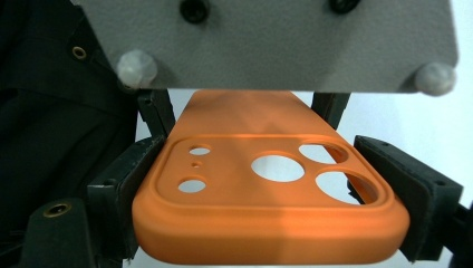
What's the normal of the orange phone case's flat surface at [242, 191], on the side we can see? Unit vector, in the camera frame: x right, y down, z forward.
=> (0.02, -0.86, -0.51)
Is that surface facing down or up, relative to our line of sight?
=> Up.
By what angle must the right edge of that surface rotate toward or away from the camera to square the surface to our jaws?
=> 0 deg.
